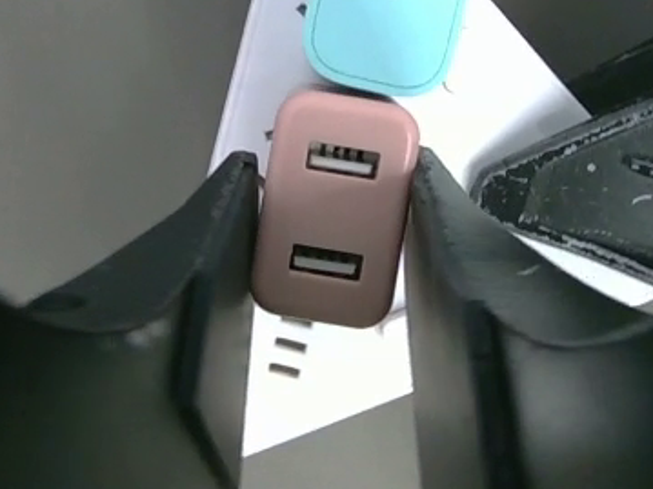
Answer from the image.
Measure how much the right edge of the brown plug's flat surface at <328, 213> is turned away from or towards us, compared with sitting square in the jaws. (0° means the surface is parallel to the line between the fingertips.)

1 degree towards

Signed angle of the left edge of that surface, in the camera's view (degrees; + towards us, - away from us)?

-2

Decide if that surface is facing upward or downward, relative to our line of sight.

down

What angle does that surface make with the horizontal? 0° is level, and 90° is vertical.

14 degrees

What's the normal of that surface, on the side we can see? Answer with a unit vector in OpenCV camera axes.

(-0.04, 0.21, -0.98)

